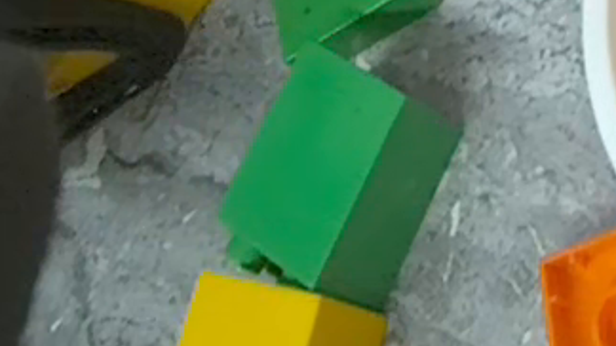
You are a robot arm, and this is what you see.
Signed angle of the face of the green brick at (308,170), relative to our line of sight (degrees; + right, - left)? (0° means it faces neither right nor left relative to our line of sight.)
-31
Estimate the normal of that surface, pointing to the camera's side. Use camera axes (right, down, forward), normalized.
(-0.51, -0.22, -0.83)
